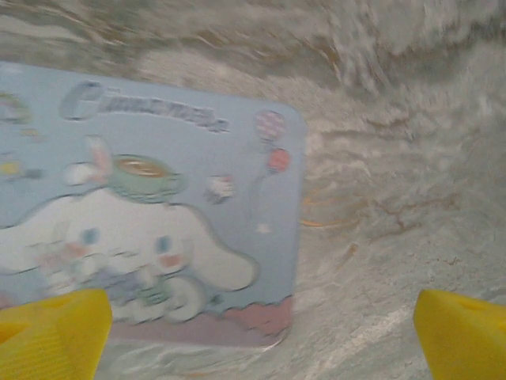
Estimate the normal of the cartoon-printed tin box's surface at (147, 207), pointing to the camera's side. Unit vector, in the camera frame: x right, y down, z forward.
x=0.12, y=-0.17, z=-0.98
